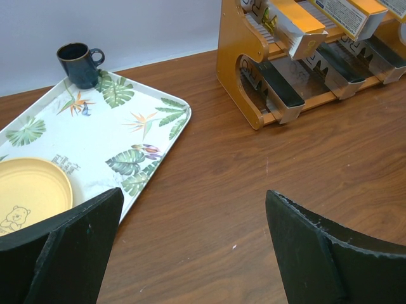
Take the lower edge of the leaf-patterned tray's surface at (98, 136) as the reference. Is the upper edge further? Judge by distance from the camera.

Yes.

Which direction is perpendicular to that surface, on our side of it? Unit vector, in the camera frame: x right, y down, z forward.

x=0.02, y=-0.55, z=-0.83

